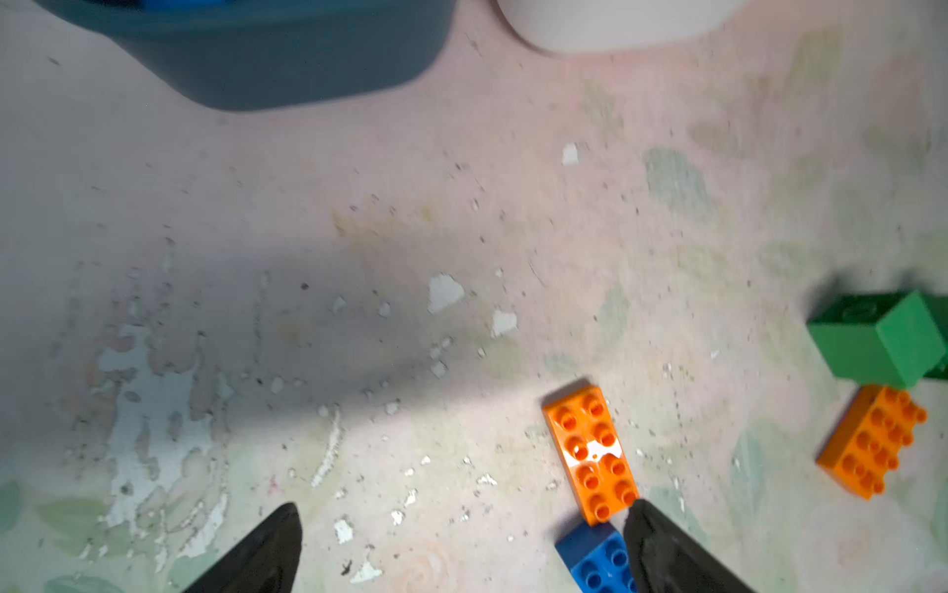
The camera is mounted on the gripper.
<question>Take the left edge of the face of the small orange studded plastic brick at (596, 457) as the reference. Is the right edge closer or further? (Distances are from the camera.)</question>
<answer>further</answer>
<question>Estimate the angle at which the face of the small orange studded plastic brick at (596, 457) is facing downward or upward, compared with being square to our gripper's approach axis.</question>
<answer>26° up</answer>
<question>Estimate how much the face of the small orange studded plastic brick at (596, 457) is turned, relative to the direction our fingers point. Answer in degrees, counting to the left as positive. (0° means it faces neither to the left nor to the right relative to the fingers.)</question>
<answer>-5</answer>
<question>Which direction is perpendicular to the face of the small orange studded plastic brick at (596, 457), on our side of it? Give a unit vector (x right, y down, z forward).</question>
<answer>(0.13, -0.06, -0.99)</answer>
